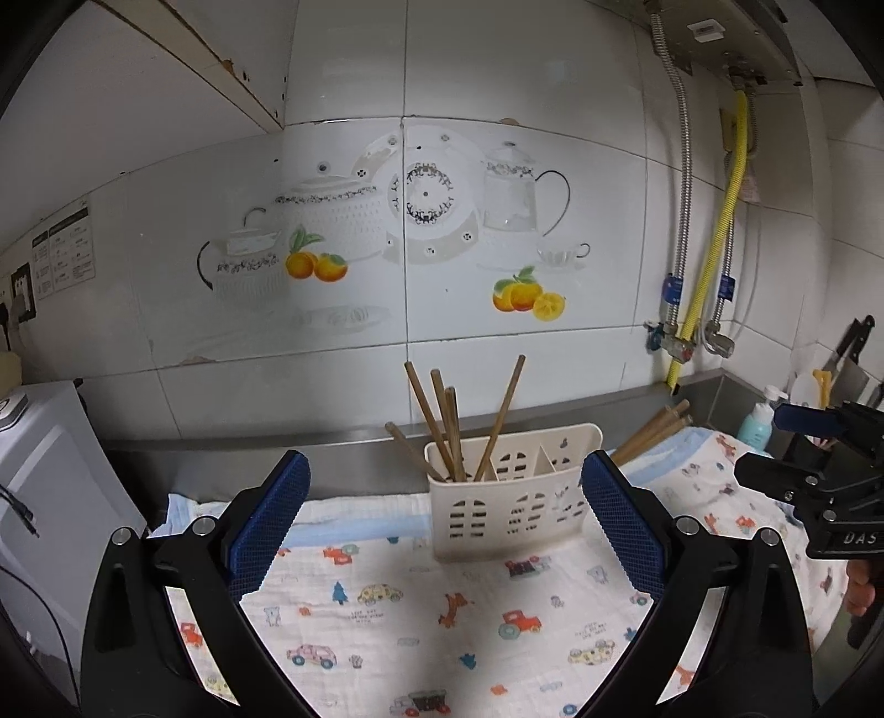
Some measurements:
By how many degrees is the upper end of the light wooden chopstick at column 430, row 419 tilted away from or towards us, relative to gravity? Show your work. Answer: Ends: upper column 406, row 362; lower column 454, row 475
Axis, lower to upper (right, down, forward): x=-0.36, y=-0.92, z=-0.14
Up: x=0.00, y=-0.91, z=-0.42
Result: 17 degrees away
